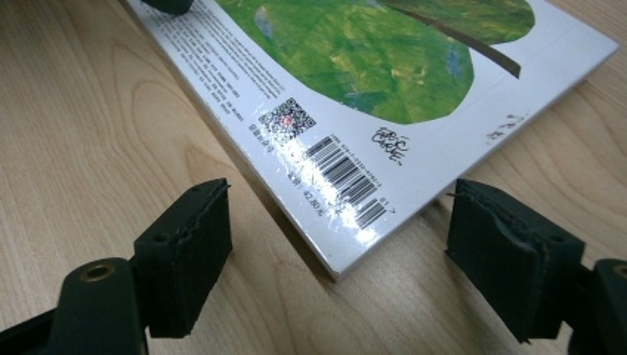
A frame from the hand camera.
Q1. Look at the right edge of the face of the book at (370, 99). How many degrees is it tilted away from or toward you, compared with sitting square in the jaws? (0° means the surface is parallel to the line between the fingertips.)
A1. Toward by 6°

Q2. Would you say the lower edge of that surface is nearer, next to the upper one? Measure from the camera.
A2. Yep

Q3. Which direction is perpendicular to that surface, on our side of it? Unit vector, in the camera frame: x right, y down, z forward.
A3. (-0.09, -0.39, -0.92)

